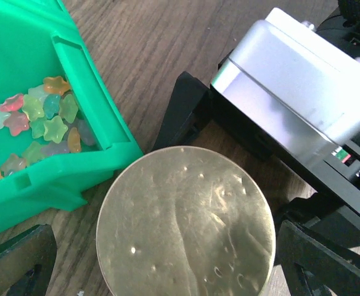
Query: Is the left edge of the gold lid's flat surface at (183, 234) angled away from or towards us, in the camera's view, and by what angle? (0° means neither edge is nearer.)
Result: 4 deg towards
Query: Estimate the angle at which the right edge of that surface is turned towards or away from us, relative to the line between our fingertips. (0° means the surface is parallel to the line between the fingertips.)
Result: 1 deg away
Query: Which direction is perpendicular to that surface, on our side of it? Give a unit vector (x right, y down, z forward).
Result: [0.06, -0.34, -0.94]
